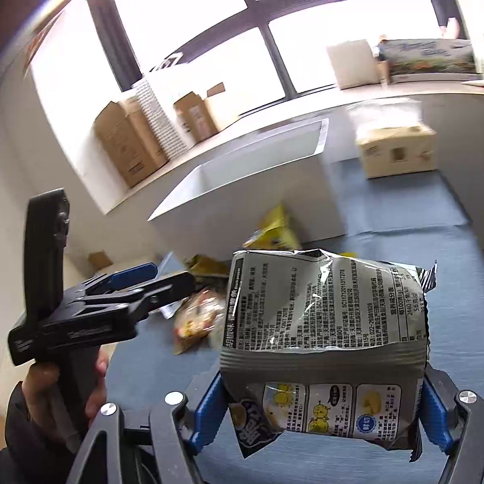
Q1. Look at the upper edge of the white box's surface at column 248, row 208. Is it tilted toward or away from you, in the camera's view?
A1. Toward

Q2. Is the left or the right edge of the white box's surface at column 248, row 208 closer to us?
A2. Right

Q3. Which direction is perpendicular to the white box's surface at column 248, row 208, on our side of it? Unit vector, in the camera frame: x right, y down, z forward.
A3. x=-0.26, y=0.64, z=-0.73

